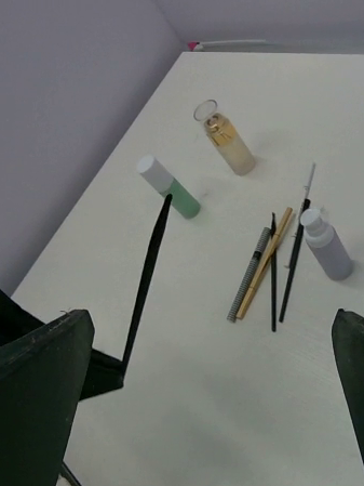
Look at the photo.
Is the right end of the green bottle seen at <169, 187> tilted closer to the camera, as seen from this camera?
no

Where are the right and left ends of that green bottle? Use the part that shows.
<197, 214> and <140, 159>

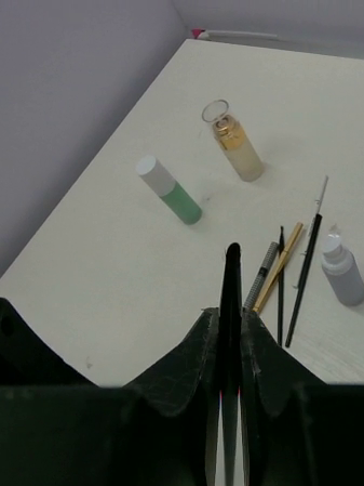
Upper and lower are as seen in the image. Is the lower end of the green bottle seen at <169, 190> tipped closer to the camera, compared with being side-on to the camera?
no

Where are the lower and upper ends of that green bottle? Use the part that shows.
<197, 221> and <141, 159>

